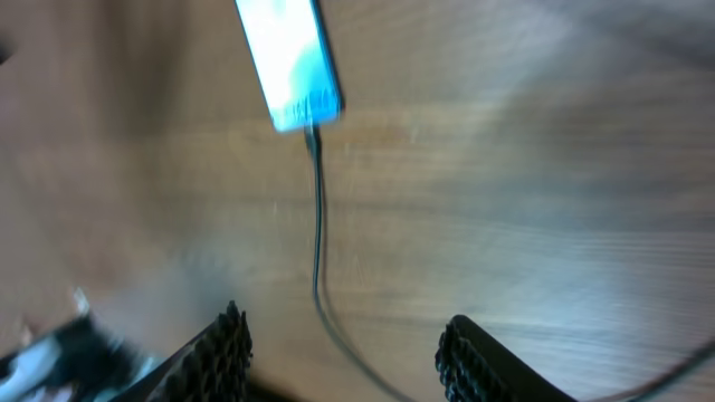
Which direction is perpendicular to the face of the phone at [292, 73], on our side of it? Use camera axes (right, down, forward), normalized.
(-0.52, 0.36, -0.77)
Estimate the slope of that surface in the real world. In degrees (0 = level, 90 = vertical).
1°
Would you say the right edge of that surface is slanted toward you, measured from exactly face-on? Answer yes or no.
yes
